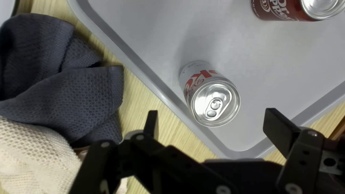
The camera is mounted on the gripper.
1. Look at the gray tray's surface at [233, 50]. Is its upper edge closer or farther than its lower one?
Closer
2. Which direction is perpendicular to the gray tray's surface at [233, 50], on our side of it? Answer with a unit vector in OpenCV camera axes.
[0.07, 0.36, -0.93]
